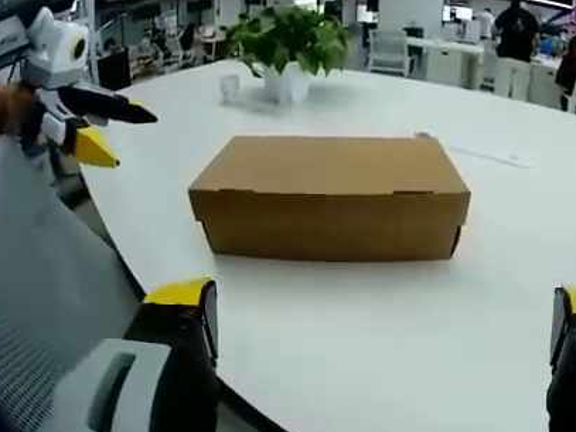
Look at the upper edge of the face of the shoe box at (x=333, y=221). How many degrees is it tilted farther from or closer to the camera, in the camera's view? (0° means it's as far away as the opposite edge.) Closer to the camera by 40°.
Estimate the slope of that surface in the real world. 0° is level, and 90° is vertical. 89°.
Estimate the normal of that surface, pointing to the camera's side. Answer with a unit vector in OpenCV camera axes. x=-0.19, y=0.62, z=-0.76
